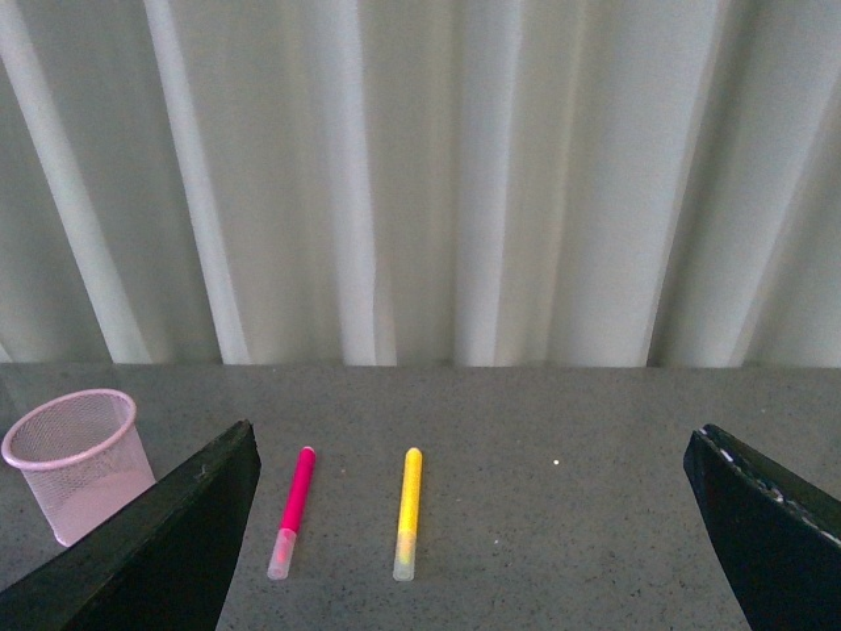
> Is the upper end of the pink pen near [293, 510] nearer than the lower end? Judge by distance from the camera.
no
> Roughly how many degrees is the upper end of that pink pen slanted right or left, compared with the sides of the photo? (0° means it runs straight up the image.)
15 degrees right
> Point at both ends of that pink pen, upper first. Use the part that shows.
[310, 446] and [275, 579]
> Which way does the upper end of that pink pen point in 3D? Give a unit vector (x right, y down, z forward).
[0.02, -0.52, 0.86]
